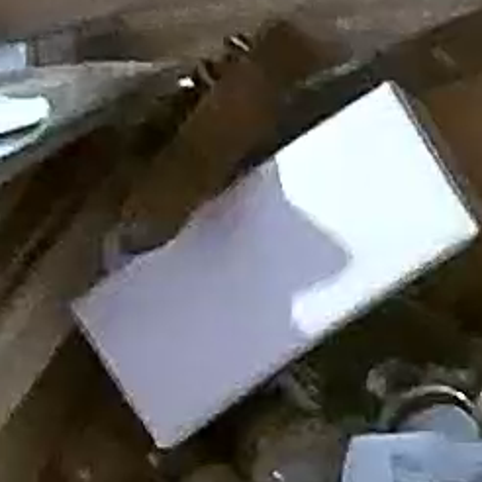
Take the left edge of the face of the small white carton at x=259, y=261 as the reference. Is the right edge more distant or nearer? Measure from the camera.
nearer
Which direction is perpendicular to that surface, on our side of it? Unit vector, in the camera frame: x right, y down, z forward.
(-0.19, 0.10, -0.98)
